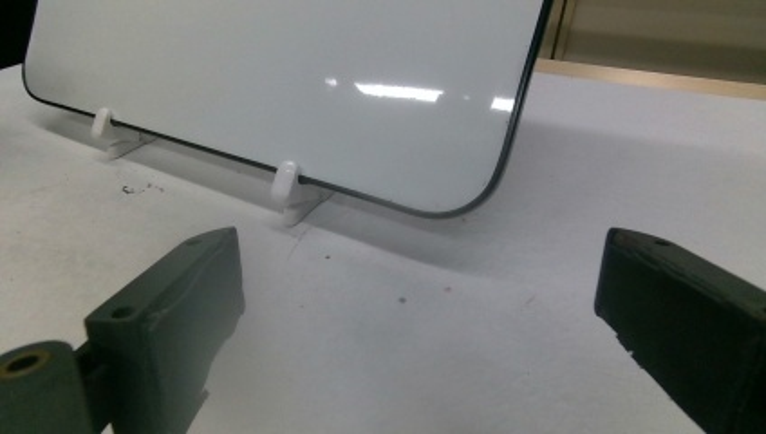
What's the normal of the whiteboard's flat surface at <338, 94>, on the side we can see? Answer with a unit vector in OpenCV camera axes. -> [-0.39, -0.03, -0.92]
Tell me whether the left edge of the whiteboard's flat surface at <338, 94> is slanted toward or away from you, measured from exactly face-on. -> Away from me.
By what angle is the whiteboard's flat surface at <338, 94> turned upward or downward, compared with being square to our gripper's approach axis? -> Upward by 19 degrees.
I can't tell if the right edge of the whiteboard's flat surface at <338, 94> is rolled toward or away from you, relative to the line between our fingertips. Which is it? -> Toward me.
